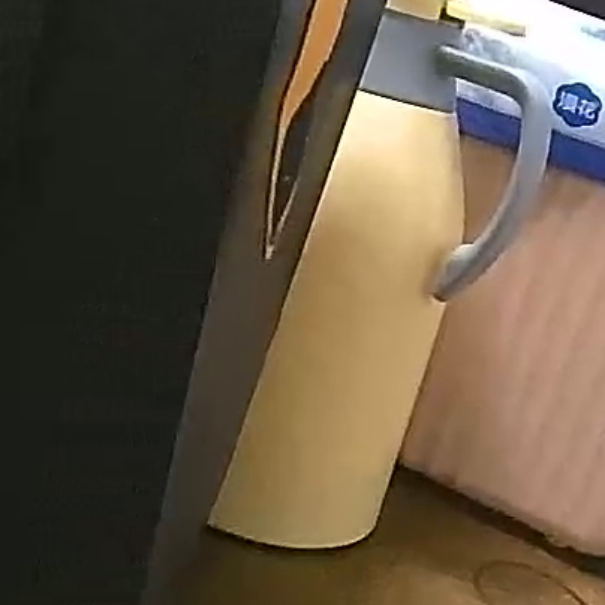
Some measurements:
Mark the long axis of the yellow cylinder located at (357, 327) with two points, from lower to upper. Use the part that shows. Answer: (292, 554) and (417, 102)
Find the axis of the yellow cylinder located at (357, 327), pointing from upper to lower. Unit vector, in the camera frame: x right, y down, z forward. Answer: [-0.24, 0.93, 0.29]
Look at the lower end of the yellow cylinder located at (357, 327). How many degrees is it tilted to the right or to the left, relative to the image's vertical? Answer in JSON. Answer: {"direction": "left", "degrees": 15}
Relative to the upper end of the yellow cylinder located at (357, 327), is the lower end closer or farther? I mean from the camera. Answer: Farther.
